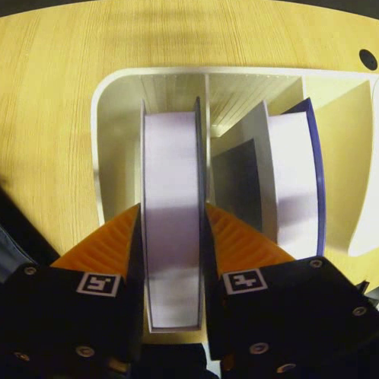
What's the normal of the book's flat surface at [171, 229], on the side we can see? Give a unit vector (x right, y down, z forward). [0.05, -0.01, -1.00]
